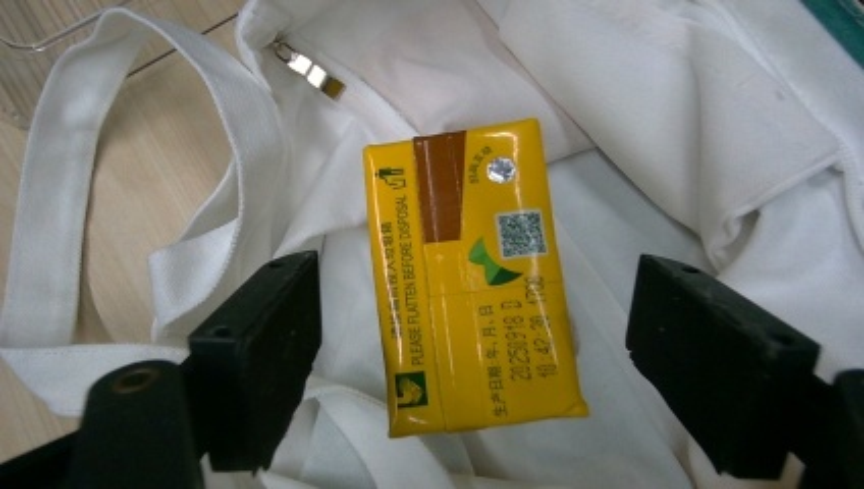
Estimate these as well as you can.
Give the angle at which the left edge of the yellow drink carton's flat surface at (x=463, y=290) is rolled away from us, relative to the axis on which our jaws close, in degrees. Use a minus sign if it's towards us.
5
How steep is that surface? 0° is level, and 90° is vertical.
6 degrees.
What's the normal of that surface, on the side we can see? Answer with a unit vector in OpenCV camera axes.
x=-0.08, y=-0.16, z=-0.98
